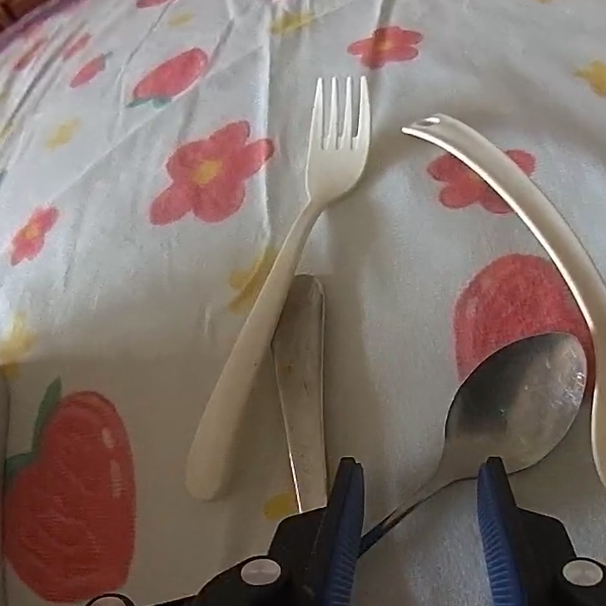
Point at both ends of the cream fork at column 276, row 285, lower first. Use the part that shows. column 197, row 498 and column 375, row 82
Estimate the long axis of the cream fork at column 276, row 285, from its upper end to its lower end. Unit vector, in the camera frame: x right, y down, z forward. (-0.35, 0.87, -0.35)
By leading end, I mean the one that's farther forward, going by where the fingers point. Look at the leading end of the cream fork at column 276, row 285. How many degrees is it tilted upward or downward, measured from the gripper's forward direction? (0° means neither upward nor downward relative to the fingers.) 55° upward
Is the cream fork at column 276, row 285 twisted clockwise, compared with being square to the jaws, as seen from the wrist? yes
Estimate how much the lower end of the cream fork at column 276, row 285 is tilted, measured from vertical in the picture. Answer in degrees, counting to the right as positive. -23
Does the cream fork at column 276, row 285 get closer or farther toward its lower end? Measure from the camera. closer
